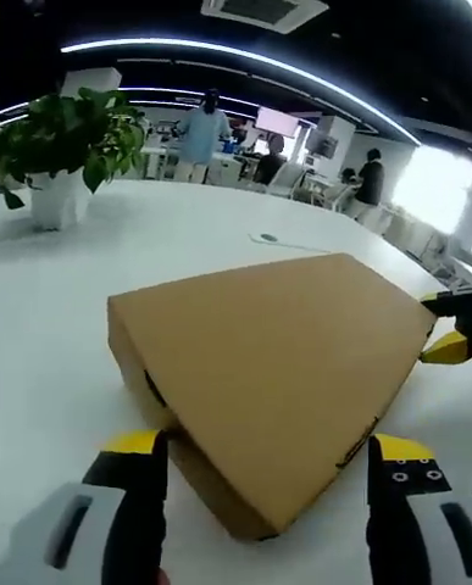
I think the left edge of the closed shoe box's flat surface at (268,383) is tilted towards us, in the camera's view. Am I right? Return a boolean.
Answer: true
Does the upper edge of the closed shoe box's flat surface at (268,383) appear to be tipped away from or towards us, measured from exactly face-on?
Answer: away from us
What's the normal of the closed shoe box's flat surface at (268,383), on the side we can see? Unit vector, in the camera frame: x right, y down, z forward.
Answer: (0.23, -0.81, -0.53)
